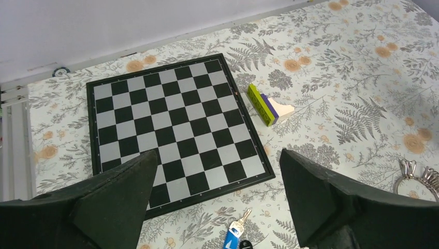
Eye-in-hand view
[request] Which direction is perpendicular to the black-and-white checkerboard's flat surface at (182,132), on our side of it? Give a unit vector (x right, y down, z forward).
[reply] [0.03, -0.45, -0.89]
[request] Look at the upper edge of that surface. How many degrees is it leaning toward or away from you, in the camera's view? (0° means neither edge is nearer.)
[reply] 25 deg away
